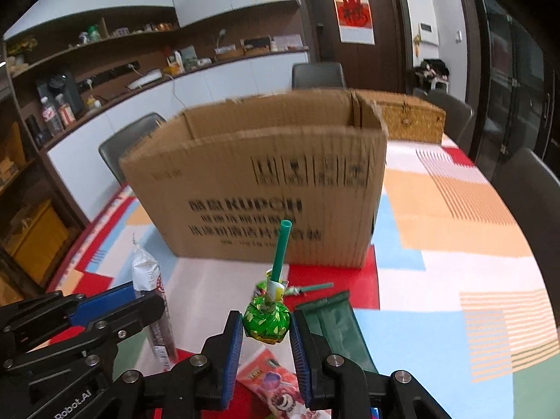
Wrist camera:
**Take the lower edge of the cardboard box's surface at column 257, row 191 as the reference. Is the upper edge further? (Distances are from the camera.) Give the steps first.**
Normal (right, down, forward): [-0.17, 0.66, -0.73]
Result: nope

